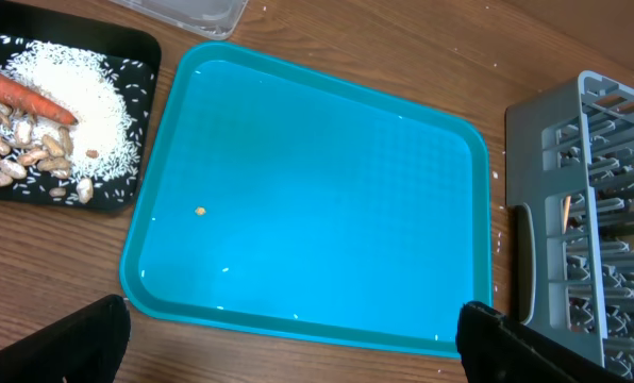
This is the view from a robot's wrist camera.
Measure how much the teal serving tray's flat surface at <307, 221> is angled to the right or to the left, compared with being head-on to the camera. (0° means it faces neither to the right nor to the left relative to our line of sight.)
19 deg right
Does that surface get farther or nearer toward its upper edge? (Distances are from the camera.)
farther
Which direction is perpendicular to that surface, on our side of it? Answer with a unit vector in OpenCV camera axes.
[0.35, -0.25, -0.90]
